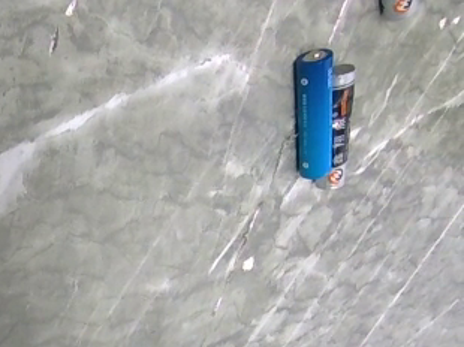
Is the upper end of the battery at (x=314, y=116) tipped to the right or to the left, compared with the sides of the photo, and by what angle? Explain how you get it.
Ends: upper (x=313, y=50); lower (x=315, y=179)
Result: Left by 1 deg

